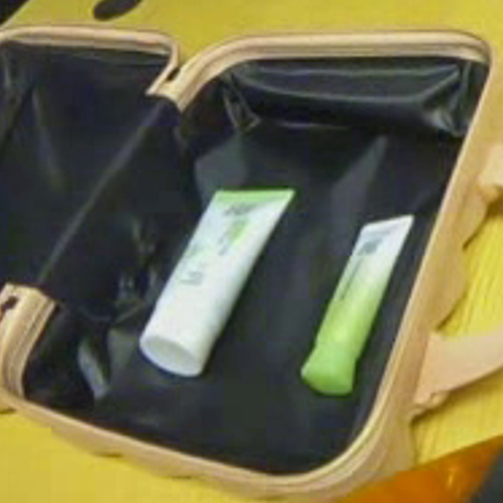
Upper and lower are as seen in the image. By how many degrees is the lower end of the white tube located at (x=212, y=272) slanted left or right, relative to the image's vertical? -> 29° left.
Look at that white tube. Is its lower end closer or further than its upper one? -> Closer.
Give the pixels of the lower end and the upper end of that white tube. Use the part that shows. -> (x=161, y=368) and (x=267, y=177)
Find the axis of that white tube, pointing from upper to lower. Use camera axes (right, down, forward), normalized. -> [-0.38, 0.73, -0.56]
